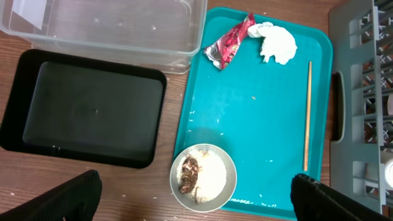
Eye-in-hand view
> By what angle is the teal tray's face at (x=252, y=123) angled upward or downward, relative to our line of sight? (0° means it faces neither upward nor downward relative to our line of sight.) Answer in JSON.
{"direction": "up", "degrees": 3}
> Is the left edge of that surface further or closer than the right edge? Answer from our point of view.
closer
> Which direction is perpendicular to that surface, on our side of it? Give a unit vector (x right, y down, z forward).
x=0.09, y=-0.12, z=-0.99
